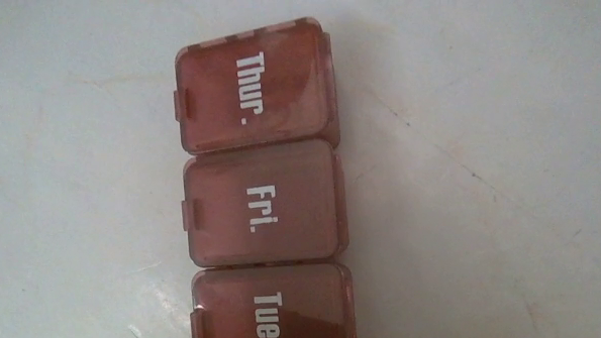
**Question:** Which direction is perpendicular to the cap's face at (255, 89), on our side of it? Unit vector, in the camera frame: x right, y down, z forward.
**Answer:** x=-0.24, y=-0.12, z=-0.96

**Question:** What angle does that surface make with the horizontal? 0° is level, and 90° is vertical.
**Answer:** 3°.

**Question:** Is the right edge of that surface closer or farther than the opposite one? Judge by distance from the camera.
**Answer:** Closer.

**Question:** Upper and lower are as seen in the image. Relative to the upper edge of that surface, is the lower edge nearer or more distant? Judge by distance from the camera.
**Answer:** Nearer.

